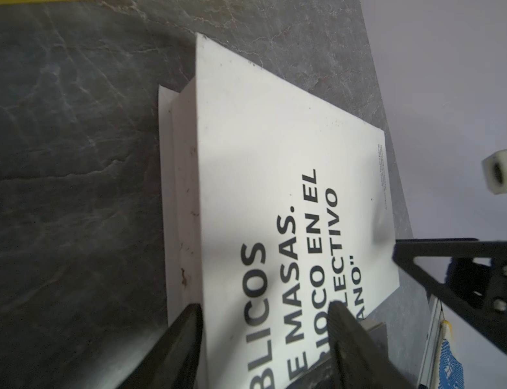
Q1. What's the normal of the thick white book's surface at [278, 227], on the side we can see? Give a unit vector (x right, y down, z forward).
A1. [0.64, -0.09, -0.76]

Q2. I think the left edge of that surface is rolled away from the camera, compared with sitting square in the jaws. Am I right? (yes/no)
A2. no

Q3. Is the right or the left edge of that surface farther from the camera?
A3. the right edge

